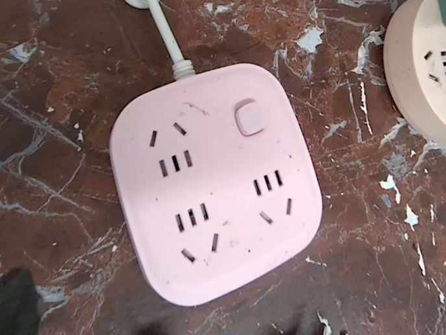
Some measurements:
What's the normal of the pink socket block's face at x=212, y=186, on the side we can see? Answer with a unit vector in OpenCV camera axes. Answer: [0.26, -0.05, -0.96]
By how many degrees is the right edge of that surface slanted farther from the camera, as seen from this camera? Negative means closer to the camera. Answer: 14
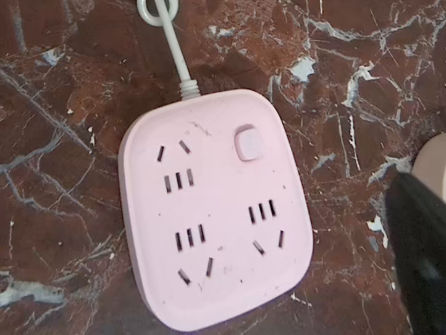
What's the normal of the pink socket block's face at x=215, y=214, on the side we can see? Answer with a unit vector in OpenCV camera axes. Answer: [0.35, -0.01, -0.94]
